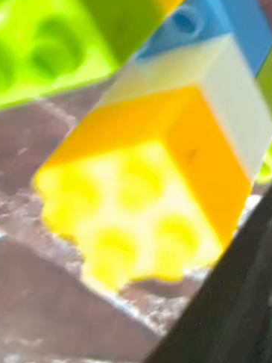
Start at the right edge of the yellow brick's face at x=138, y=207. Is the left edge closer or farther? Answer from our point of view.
Farther.
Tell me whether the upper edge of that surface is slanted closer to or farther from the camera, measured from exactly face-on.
Closer to the camera.
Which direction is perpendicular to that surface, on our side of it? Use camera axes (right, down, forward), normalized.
(-0.46, 0.64, -0.62)
